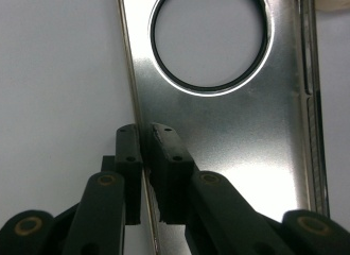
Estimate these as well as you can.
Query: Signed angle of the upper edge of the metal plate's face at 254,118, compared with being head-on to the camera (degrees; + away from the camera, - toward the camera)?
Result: -2
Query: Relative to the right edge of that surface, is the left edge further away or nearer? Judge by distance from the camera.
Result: Nearer
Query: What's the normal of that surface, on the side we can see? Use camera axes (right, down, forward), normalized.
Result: [0.17, 0.07, -0.98]
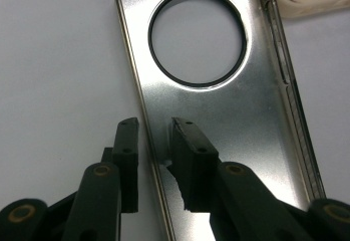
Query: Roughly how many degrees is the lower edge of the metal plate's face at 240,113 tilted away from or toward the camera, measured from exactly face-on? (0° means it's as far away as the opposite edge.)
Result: 7° toward
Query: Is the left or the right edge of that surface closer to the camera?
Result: Left
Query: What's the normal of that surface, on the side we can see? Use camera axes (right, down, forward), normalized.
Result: [0.20, -0.08, -0.98]
